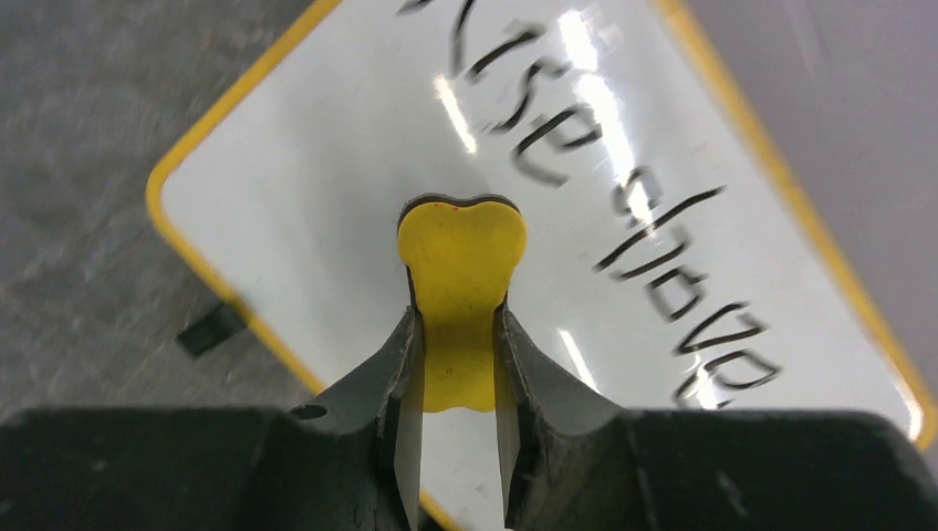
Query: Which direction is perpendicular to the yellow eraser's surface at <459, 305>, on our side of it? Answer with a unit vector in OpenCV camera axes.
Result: x=0.01, y=0.36, z=-0.93
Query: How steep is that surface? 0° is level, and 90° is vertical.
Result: 43 degrees.
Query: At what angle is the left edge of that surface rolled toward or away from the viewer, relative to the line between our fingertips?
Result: 0 degrees.
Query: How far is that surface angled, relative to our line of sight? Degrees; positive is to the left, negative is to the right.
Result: 1
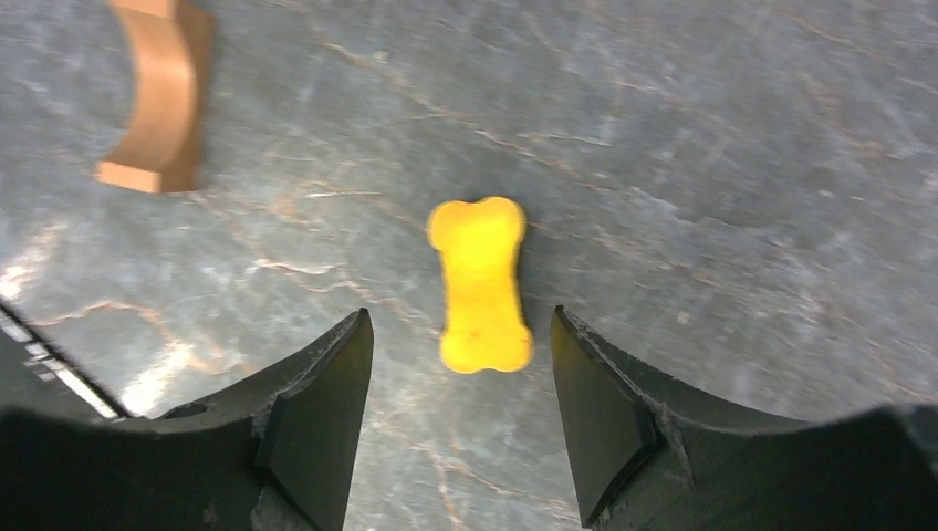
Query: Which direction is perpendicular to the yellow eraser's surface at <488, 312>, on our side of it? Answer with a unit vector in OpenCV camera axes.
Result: x=-0.04, y=0.22, z=-0.98
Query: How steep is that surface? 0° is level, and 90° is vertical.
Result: 3 degrees.
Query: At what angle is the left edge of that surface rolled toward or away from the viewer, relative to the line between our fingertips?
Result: Away by 2 degrees.
